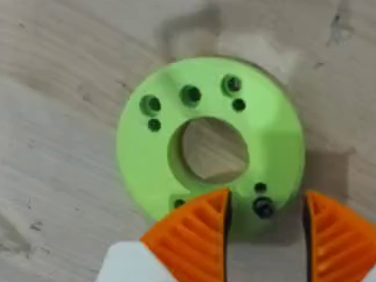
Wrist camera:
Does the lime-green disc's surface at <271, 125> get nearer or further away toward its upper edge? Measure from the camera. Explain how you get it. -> Normal (right, down, forward): x=-0.23, y=0.21, z=-0.95
Result: nearer
